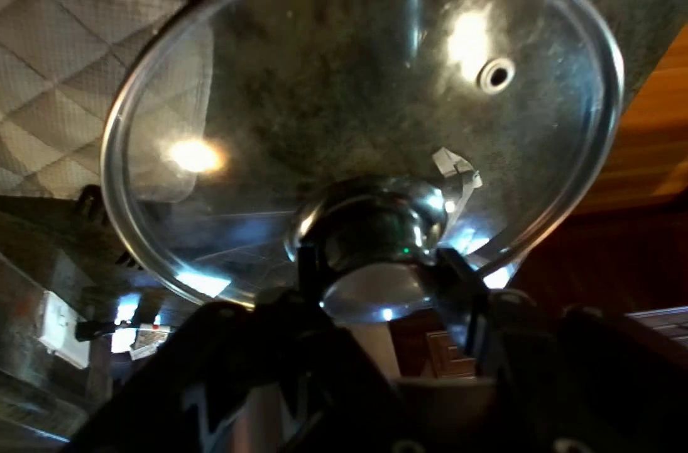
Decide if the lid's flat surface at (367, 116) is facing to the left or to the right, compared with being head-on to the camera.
To the right
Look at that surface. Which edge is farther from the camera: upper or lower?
The lower edge
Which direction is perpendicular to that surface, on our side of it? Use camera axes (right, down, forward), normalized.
x=0.14, y=0.72, z=-0.67
